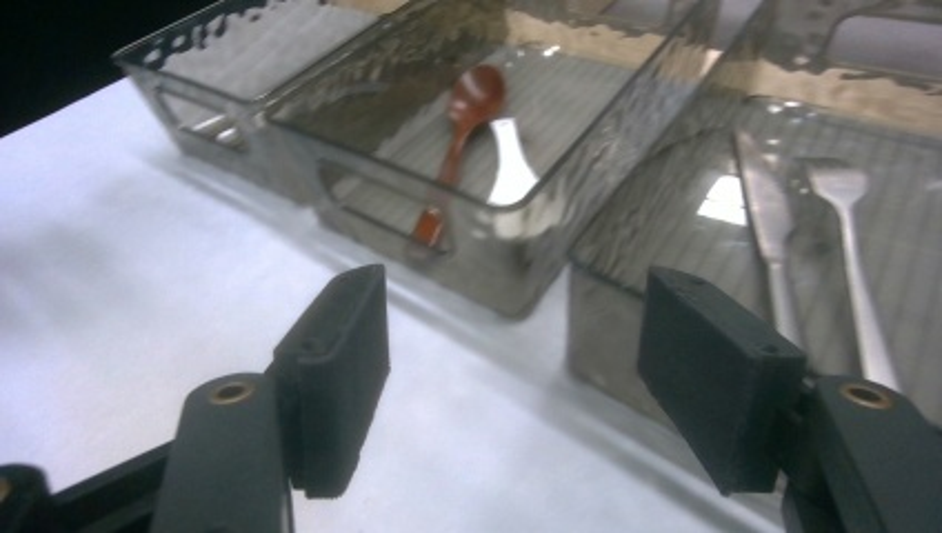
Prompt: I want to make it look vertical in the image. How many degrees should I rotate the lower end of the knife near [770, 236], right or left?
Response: Turn it 11° left.

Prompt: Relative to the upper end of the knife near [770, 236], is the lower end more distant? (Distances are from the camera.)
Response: No.

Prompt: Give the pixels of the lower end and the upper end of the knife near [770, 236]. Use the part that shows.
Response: [792, 346] and [749, 128]

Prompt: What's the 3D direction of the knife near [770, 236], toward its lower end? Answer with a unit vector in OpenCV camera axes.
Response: (-0.24, 0.75, -0.61)

